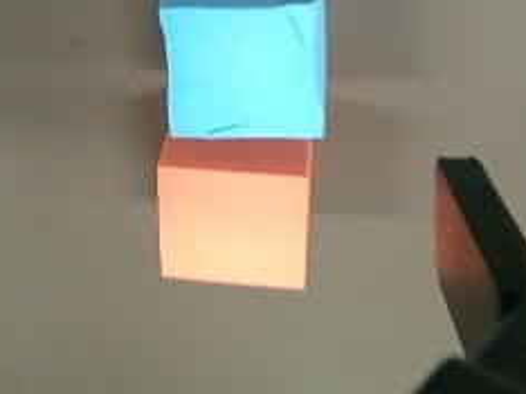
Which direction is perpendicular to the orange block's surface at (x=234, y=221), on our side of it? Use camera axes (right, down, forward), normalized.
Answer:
x=-0.09, y=0.65, z=-0.75
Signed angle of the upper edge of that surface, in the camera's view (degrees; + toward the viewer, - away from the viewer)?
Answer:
42
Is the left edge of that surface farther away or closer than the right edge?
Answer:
Farther away
